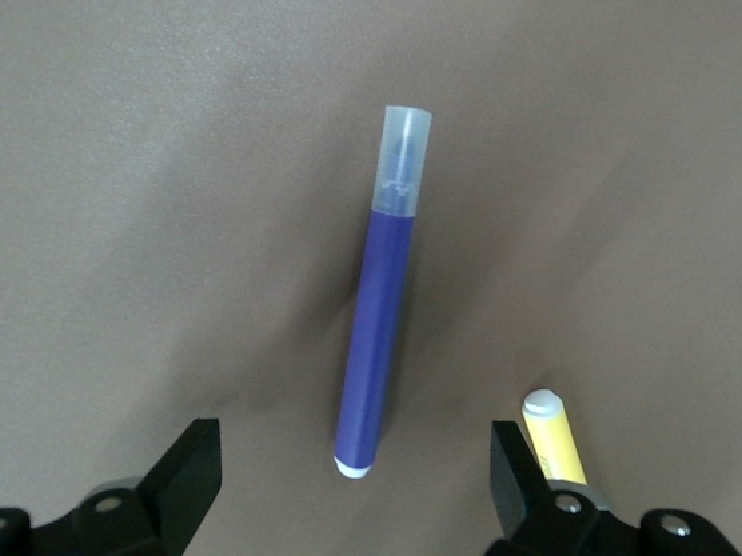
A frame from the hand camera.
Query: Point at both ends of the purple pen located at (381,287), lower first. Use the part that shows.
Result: (351,477) and (409,107)
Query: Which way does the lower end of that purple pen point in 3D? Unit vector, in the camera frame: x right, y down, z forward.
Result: x=-0.15, y=0.97, z=0.19
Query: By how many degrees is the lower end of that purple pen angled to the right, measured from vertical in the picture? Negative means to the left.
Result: -9
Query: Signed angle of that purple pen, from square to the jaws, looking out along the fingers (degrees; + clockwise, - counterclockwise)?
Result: 10
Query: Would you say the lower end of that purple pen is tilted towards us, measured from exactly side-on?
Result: No.
